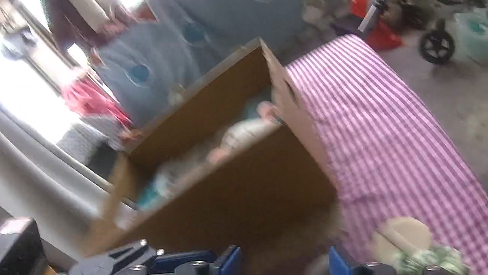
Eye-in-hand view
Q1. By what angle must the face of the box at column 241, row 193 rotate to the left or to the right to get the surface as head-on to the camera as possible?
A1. turn it 2 degrees left

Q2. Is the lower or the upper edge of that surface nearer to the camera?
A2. upper

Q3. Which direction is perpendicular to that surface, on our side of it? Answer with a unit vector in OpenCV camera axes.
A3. [0.02, 0.54, -0.84]

